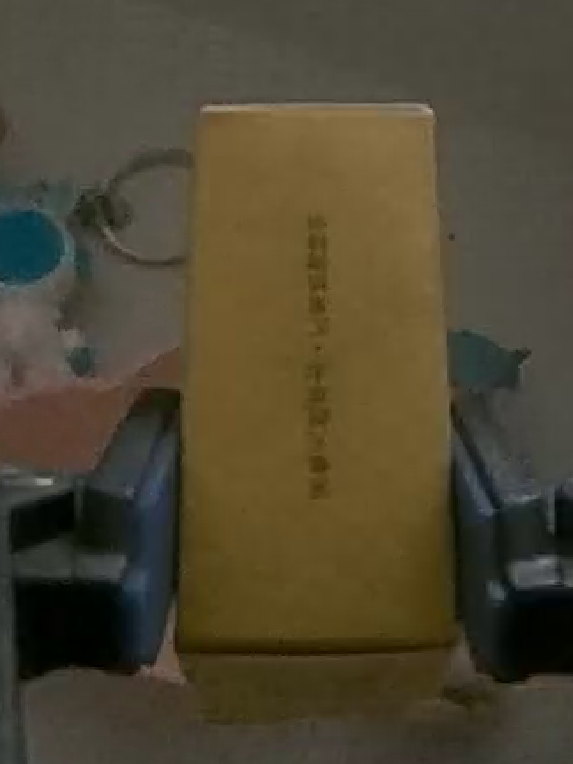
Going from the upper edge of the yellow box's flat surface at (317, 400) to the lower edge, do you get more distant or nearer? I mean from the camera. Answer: Nearer.
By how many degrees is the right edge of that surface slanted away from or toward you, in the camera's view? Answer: Toward by 2°.
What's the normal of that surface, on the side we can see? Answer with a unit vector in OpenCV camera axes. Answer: x=-0.05, y=-0.43, z=-0.90
